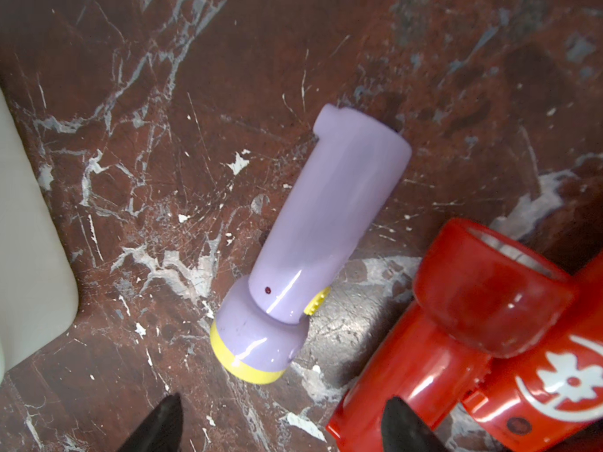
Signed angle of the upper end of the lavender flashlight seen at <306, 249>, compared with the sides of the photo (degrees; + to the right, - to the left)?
29
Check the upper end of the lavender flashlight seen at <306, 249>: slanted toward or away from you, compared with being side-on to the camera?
toward
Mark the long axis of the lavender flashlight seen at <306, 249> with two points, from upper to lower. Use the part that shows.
<378, 121> and <234, 375>
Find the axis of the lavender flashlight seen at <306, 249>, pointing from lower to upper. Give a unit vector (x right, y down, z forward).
[0.49, -0.84, -0.24]
